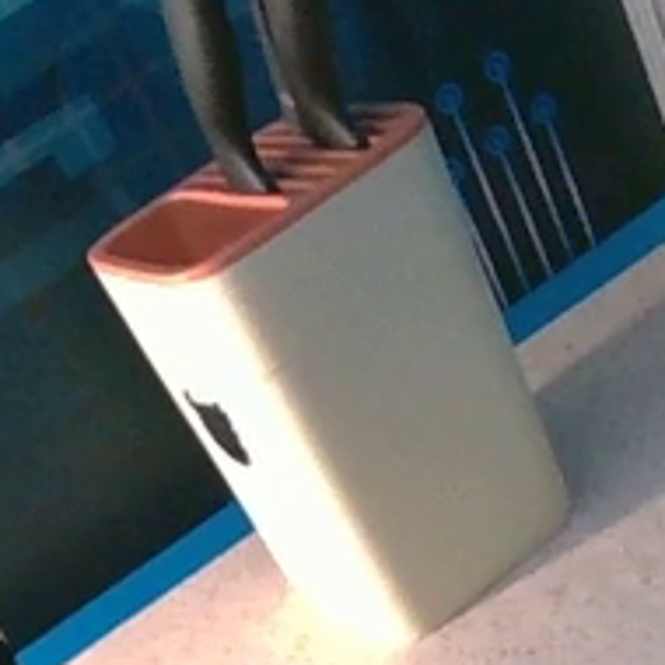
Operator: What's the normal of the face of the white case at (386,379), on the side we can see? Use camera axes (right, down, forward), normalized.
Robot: [0.49, 0.16, -0.86]
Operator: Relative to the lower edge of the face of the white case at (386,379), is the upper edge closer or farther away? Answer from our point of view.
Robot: closer
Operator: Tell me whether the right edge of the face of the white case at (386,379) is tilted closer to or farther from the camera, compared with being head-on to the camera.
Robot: farther from the camera
